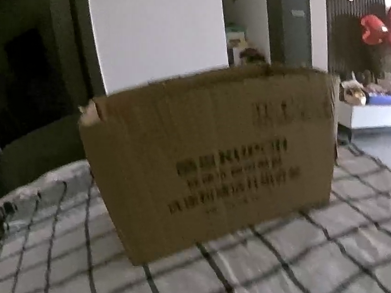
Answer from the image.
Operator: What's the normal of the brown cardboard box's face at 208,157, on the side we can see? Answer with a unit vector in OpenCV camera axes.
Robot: x=0.24, y=0.33, z=-0.91
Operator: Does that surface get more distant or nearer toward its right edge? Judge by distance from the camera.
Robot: More distant
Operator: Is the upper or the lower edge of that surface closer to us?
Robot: Upper
